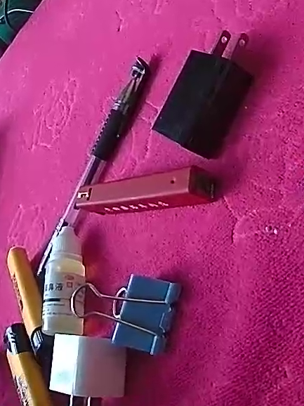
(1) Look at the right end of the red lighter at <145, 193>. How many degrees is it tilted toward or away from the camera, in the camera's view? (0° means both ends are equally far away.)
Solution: 48° toward
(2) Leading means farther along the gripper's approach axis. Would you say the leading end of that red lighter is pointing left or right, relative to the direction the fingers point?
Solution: left
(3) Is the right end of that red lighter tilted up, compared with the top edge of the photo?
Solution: yes
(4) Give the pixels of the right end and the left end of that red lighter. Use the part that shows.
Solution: <215, 180> and <74, 203>
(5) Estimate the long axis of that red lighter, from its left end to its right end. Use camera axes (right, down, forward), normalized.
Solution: x=0.70, y=-0.10, z=-0.71
